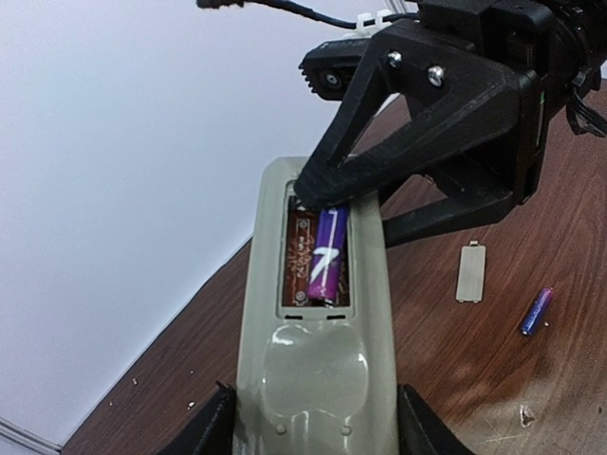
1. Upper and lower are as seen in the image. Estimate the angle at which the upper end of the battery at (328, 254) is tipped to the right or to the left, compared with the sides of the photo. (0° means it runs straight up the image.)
8 degrees to the right
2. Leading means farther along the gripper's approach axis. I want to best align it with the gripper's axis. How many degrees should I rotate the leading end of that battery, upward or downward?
turn it 38 degrees downward
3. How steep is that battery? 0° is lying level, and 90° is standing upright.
13 degrees
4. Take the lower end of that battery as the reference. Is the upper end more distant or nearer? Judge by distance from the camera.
more distant
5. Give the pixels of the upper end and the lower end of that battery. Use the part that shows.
(335, 204) and (321, 303)
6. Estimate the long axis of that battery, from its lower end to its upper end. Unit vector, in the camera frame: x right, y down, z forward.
[0.15, -0.87, 0.48]
